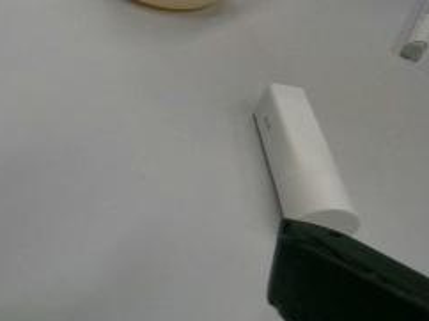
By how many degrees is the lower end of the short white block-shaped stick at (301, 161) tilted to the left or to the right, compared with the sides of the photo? right by 22 deg
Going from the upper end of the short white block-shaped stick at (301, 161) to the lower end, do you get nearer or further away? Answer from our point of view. nearer
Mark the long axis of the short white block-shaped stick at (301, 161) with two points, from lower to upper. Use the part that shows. (332, 240) and (271, 84)
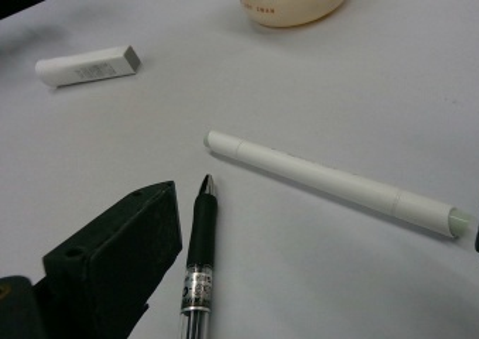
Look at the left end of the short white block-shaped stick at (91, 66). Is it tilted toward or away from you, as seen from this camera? away
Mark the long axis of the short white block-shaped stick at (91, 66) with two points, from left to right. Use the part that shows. (37, 75) and (139, 58)
